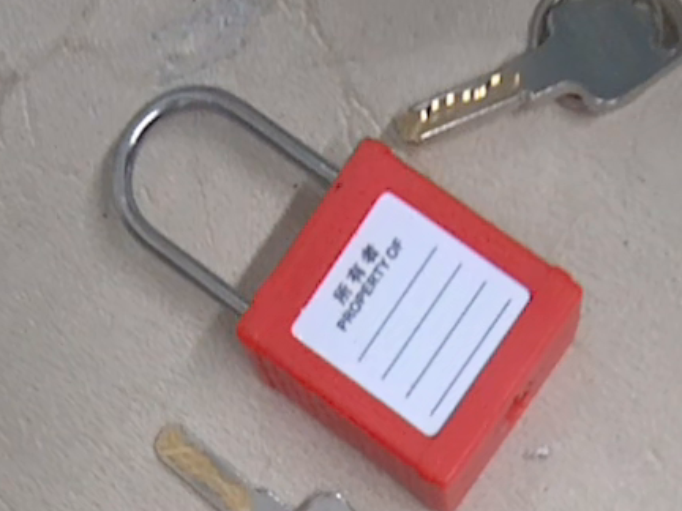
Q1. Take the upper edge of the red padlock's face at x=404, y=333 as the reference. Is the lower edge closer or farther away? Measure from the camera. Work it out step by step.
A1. Normal (right, down, forward): (-0.14, -0.43, -0.89)
Result: closer

